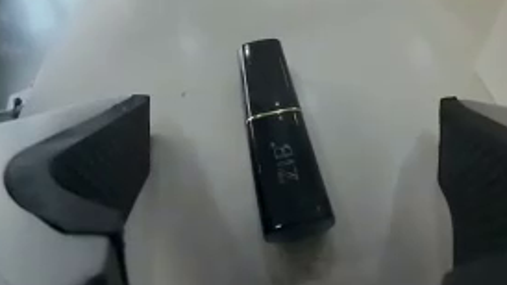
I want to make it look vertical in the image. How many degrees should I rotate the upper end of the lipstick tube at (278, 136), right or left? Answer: turn it right by 12 deg
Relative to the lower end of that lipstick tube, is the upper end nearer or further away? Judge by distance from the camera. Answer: further away
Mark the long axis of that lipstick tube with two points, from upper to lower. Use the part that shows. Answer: (259, 39) and (302, 240)
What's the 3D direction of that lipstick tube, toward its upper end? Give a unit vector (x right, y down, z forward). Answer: [-0.13, -0.89, 0.43]
